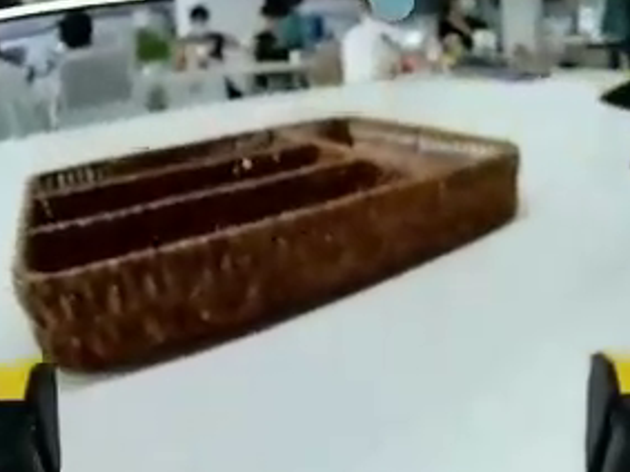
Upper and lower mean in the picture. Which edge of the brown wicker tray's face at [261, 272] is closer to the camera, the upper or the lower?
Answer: The upper edge.
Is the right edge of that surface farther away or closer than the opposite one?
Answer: Farther away.
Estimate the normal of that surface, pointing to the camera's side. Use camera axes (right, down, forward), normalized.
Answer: [0.51, 0.24, -0.83]
